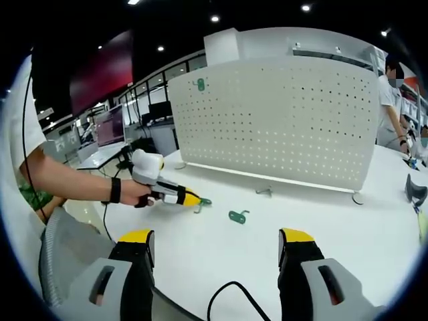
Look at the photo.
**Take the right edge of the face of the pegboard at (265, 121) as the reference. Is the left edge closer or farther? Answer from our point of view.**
Farther.

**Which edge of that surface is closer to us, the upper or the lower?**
The upper edge.

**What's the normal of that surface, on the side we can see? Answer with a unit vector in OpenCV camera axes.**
x=-0.53, y=0.41, z=-0.74

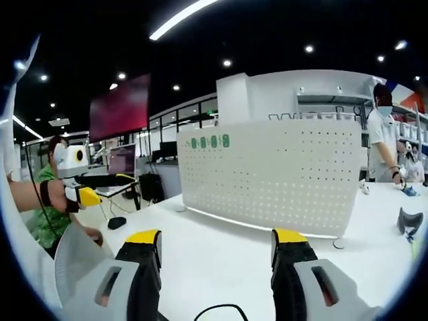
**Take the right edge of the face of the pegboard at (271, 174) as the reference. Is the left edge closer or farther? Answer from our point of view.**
Farther.

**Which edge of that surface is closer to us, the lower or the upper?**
The upper edge.

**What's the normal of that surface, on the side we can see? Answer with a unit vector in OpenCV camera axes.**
x=-0.59, y=0.14, z=-0.80

